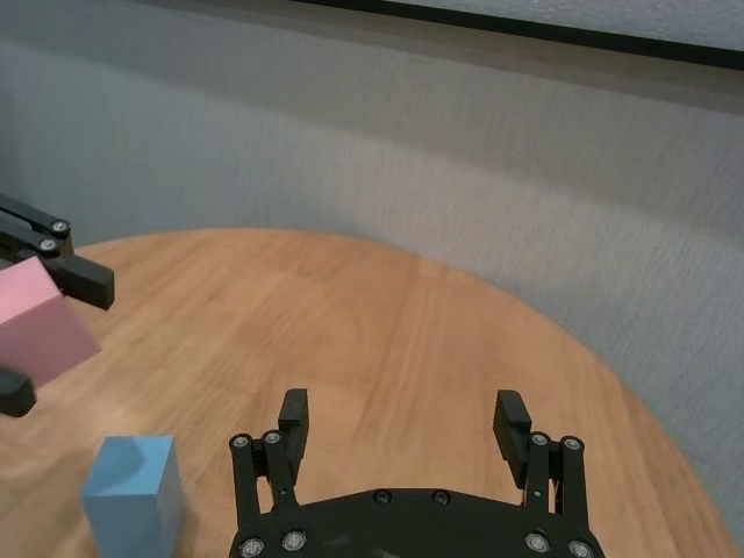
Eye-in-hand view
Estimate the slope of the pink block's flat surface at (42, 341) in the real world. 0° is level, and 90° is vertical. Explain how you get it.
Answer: Normal (right, down, forward): (0.70, 0.41, -0.58)
Up: (0.12, -0.85, -0.51)
Result: 88 degrees
